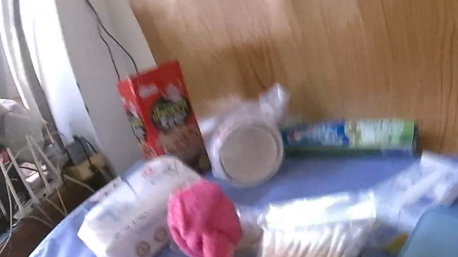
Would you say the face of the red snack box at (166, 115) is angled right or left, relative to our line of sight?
right
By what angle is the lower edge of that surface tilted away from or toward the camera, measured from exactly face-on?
toward by 3°
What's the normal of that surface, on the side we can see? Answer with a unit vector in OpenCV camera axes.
[0.52, -0.01, -0.85]
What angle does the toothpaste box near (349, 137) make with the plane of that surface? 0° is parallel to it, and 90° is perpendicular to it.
75°
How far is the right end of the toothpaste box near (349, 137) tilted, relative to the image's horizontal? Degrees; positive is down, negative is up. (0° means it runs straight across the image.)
-1
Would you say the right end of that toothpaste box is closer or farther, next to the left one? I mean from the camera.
closer
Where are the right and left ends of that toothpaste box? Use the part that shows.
(416, 136) and (282, 139)
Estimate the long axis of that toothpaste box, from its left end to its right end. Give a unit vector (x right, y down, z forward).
[0.71, -0.07, -0.70]
